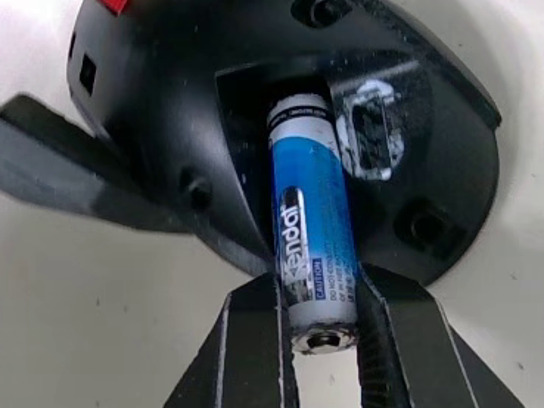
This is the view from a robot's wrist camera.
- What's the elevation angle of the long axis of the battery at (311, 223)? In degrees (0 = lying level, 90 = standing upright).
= 14 degrees
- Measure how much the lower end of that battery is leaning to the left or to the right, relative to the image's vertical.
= 6 degrees to the right
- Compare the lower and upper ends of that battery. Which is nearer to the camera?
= The lower end
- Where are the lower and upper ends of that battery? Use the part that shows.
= (324, 352) and (296, 93)
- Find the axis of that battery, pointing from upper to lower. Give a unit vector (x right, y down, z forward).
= [0.07, 0.88, -0.47]
